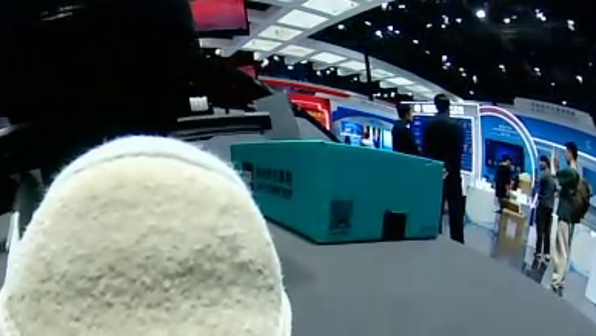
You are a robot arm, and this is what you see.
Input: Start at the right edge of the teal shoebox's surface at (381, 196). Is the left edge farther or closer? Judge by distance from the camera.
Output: closer
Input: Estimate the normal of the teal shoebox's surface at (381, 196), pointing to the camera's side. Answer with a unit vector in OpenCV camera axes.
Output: x=0.52, y=0.05, z=-0.85
